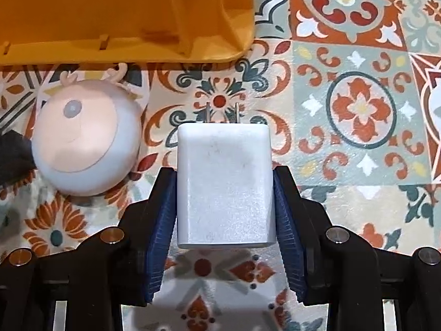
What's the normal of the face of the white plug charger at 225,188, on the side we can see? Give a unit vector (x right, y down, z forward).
x=0.01, y=-0.11, z=-0.99
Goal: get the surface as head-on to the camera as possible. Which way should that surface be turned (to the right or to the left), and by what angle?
turn it 1° left
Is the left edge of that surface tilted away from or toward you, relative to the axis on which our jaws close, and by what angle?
1° toward
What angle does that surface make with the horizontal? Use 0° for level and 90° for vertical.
10°
